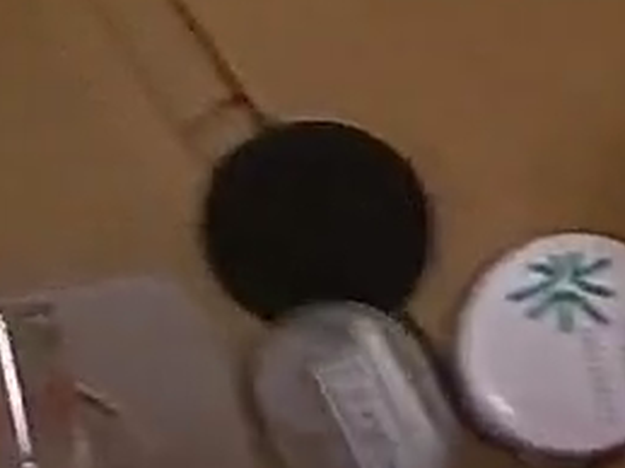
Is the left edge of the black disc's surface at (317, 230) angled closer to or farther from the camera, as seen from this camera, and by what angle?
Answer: closer by 6 degrees
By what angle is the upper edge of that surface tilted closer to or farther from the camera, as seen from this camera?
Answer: farther by 8 degrees
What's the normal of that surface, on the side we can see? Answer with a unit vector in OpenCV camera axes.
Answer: x=0.11, y=-0.14, z=-0.98
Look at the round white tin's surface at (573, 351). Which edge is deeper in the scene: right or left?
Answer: right
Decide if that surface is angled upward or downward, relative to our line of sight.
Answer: up
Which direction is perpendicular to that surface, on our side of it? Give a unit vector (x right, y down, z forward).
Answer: x=0.12, y=-0.21, z=-0.97
